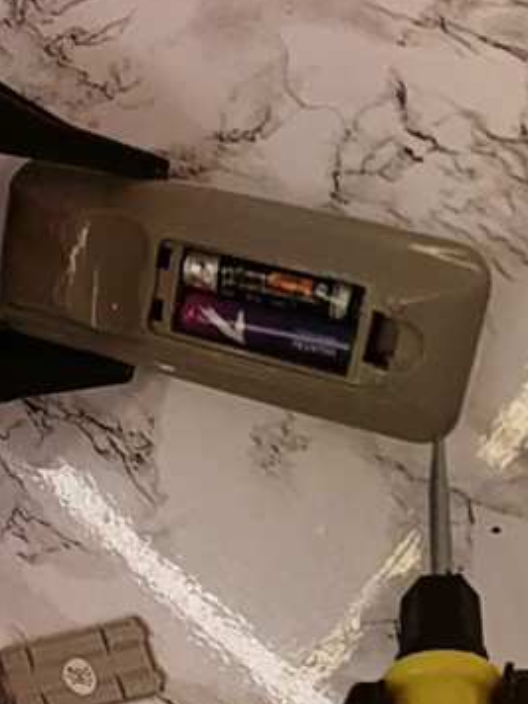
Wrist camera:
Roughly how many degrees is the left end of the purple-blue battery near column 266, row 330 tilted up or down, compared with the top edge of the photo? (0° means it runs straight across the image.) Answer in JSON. {"direction": "up", "degrees": 14}
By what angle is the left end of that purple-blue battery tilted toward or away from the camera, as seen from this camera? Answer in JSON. {"direction": "away", "degrees": 14}
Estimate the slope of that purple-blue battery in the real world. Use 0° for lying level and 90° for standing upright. 5°
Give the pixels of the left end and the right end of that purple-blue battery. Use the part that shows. column 179, row 308 and column 353, row 351
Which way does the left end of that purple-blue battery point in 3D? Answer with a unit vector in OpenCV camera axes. (-0.94, -0.24, 0.24)
